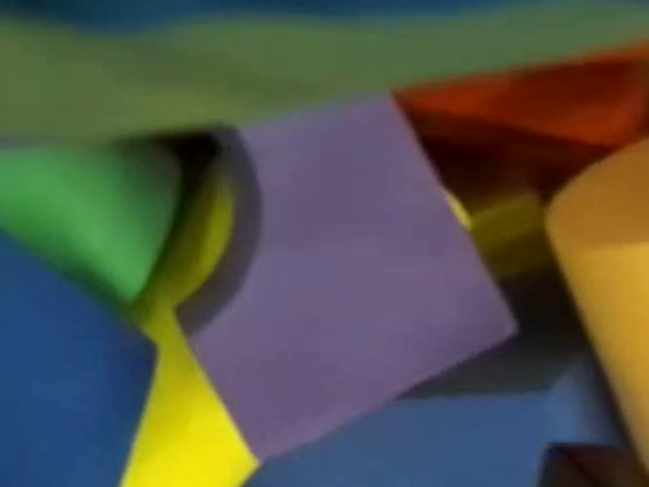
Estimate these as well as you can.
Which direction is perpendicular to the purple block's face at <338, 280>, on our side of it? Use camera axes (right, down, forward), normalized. x=0.18, y=0.09, z=-0.98
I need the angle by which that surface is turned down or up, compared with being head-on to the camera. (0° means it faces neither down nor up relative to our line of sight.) 7 deg down
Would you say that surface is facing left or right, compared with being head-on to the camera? right
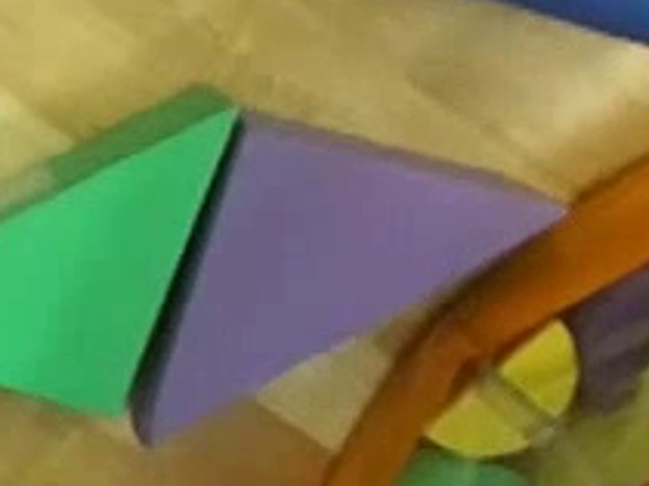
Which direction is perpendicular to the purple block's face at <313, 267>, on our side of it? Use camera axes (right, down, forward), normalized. x=0.28, y=0.30, z=-0.91
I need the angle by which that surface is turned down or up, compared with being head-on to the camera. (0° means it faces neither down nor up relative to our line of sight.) 18 deg down
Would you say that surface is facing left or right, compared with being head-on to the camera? right
